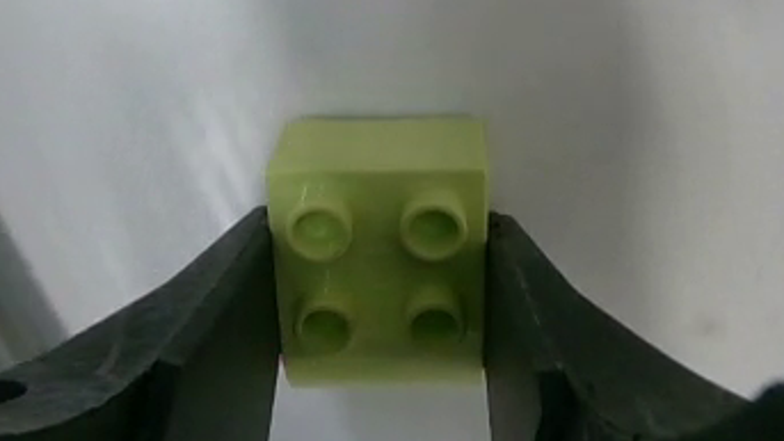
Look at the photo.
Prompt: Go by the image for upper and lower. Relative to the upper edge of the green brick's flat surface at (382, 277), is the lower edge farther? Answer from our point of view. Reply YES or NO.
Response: YES

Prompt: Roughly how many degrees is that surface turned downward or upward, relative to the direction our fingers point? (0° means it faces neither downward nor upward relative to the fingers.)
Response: 30° up

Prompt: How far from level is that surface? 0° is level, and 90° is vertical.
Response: 4°

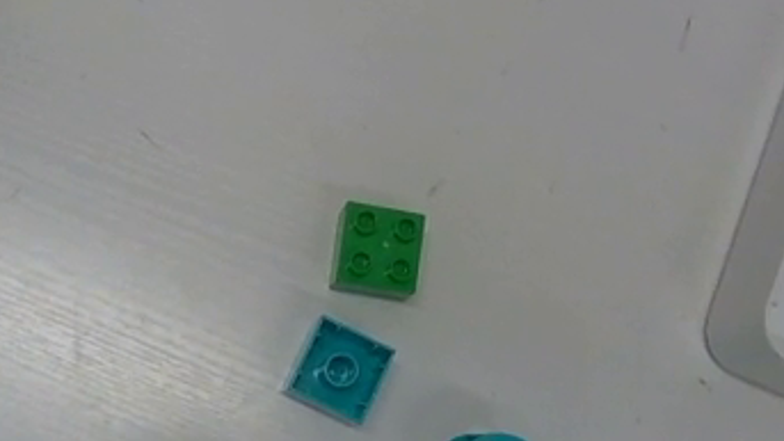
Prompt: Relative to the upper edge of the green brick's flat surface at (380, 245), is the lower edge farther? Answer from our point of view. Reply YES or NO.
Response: NO

